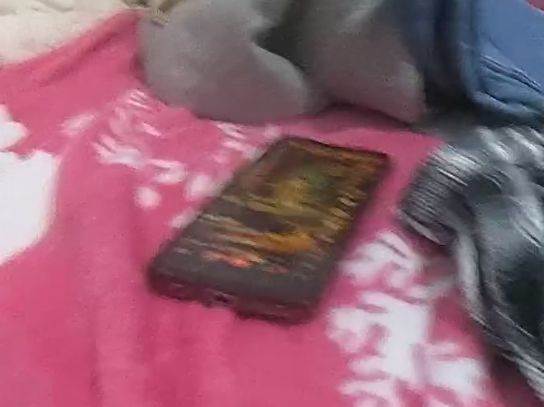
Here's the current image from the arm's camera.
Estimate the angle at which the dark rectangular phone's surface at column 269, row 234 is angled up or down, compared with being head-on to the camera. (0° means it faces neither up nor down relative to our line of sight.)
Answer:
61° up
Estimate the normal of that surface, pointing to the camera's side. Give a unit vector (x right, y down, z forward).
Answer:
x=0.03, y=-0.90, z=-0.44
